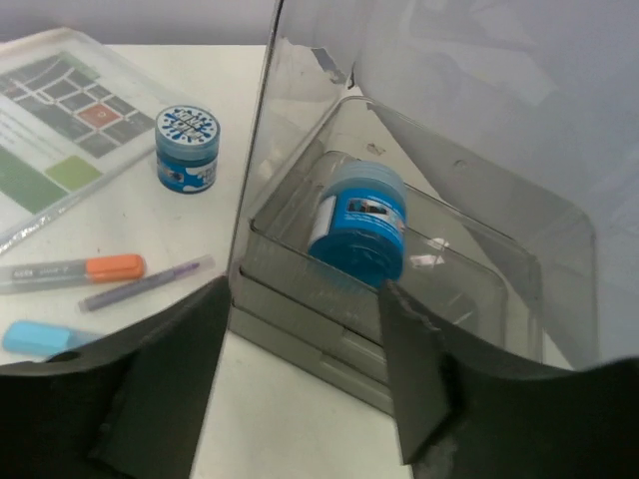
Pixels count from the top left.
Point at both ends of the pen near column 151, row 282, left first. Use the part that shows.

column 80, row 308 and column 213, row 259

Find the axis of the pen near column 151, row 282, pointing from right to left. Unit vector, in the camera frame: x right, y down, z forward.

[-0.75, 0.31, -0.58]

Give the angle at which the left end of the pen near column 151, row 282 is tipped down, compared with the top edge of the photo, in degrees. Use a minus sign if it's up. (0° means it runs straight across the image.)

21

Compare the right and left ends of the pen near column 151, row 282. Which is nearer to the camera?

Left.

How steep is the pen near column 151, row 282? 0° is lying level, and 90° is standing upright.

2°.

